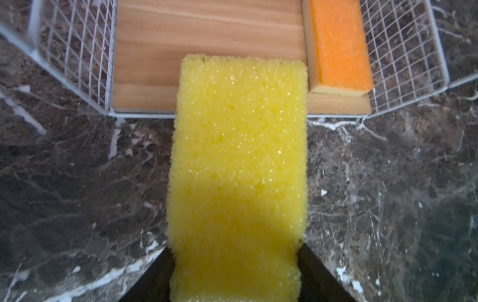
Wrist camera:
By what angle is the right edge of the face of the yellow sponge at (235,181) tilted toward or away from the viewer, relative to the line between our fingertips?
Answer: Away from the viewer by 2 degrees.
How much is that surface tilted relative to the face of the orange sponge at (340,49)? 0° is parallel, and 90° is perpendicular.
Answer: 11 degrees.
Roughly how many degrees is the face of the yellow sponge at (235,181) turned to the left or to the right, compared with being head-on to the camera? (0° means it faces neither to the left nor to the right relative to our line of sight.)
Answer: To the right by 3 degrees.
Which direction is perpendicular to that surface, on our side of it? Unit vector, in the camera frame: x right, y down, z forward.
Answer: [0.07, -0.09, -0.99]
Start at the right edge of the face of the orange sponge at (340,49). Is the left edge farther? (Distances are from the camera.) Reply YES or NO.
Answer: NO
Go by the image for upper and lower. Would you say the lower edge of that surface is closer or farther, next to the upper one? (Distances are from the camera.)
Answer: Closer.
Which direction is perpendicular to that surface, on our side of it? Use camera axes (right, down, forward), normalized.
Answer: [0.25, -0.13, -0.96]
